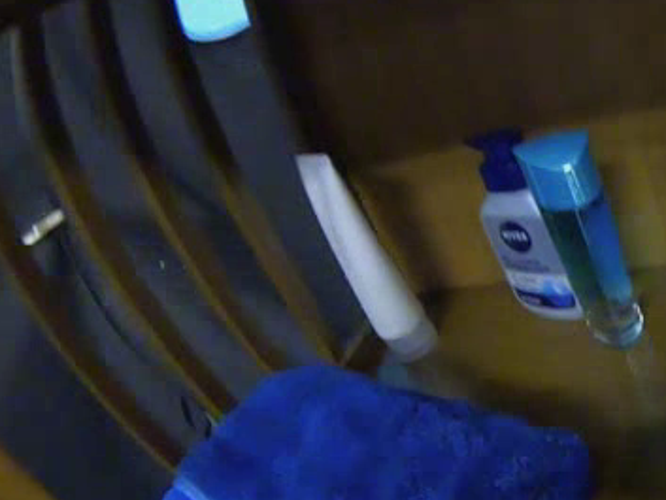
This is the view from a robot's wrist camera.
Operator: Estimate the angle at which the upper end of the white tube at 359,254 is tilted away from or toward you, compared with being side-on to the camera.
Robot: 23° toward me
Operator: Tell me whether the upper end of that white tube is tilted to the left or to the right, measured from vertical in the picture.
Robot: to the left
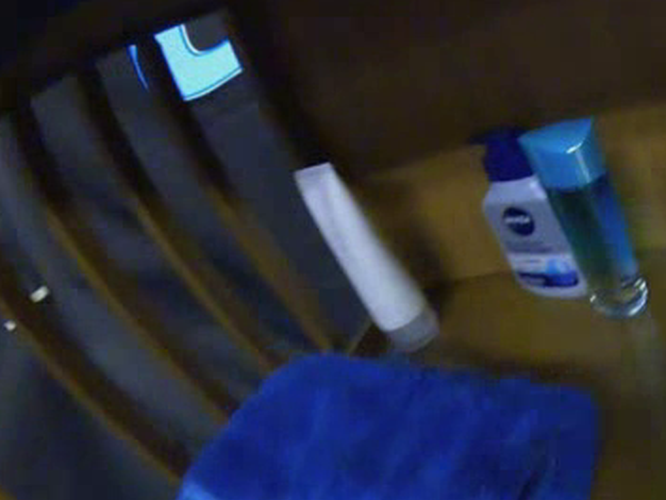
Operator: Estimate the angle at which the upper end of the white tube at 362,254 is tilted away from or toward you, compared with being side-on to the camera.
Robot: 21° toward me
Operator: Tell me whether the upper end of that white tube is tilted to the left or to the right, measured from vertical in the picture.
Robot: to the left
